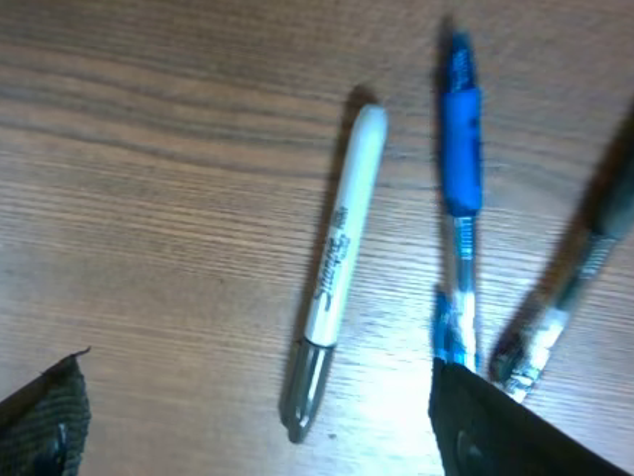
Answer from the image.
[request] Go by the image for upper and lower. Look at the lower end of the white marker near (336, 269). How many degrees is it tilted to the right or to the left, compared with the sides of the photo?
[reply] 14 degrees left.
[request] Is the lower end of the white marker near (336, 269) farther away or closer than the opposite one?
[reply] Farther away.
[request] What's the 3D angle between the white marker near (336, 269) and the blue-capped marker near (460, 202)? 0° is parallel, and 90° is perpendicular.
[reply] 19 degrees.
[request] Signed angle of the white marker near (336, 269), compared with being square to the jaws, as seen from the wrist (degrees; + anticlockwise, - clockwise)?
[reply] -10
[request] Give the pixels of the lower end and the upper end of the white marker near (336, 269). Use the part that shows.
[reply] (293, 441) and (377, 106)
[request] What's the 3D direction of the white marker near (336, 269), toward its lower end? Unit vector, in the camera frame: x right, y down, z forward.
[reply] x=-0.21, y=0.92, z=0.33
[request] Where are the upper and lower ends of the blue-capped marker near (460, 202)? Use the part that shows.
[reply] (462, 33) and (457, 369)
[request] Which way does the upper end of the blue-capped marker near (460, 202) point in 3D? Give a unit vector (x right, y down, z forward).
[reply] x=-0.09, y=-0.90, z=-0.43
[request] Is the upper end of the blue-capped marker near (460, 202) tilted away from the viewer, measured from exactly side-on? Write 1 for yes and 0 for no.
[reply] 0
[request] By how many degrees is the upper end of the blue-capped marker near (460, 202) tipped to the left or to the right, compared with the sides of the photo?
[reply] 1 degree right.
